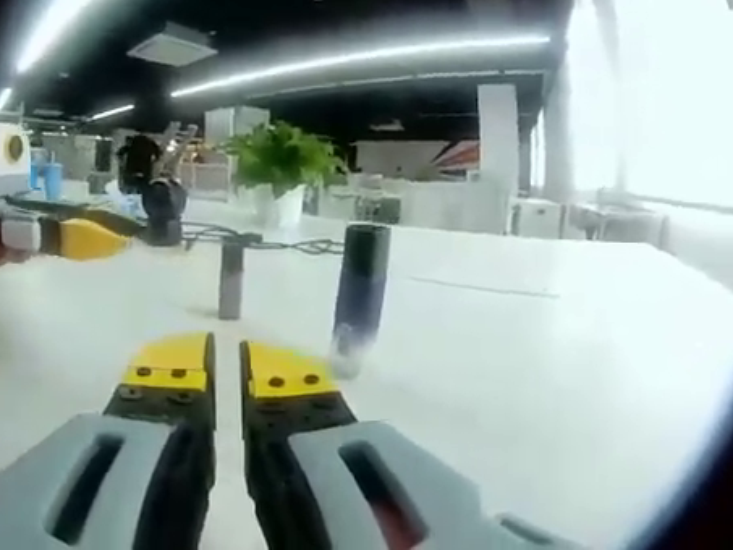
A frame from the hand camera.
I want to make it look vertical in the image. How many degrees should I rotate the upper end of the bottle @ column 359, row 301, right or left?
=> Turn it 10 degrees left
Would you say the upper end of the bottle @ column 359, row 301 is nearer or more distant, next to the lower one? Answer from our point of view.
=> Nearer
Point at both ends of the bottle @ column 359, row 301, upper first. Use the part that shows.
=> column 371, row 223 and column 342, row 378
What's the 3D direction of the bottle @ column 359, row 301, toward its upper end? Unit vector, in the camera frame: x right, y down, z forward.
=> x=0.13, y=-0.96, z=-0.26
